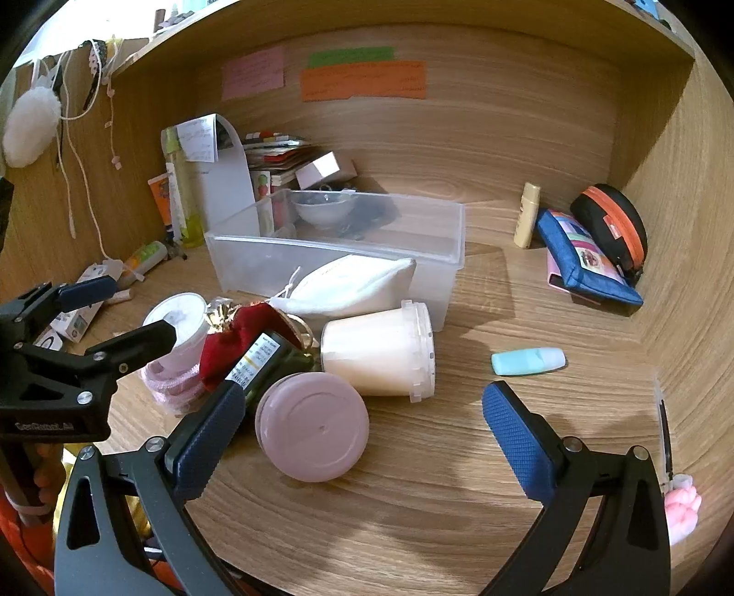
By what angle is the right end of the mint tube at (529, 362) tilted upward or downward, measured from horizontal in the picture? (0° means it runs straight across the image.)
Upward by 6°
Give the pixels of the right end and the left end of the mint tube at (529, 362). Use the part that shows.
(567, 358) and (491, 365)
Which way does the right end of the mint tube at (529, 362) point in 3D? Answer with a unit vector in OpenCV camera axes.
x=1.00, y=-0.03, z=-0.09
